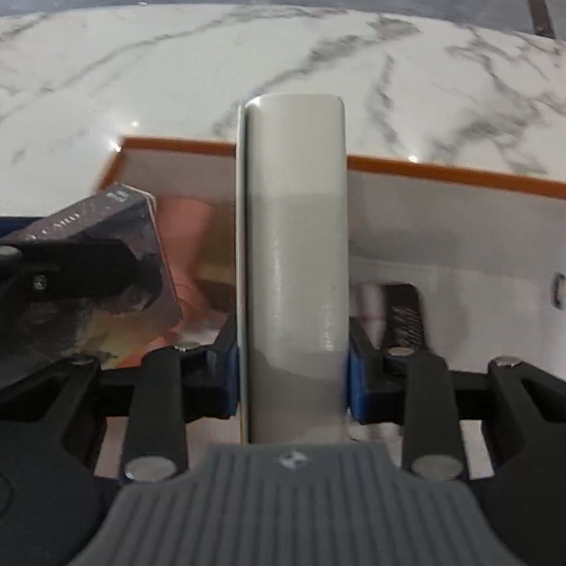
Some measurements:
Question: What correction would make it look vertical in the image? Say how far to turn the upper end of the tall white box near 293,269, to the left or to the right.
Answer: Turn it 1° right.

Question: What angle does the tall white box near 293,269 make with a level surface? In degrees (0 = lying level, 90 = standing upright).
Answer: 27°.

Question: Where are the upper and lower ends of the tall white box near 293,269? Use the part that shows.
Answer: 290,94 and 296,443

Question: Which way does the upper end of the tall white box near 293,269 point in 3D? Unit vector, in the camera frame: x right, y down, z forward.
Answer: x=-0.01, y=-1.00, z=-0.01

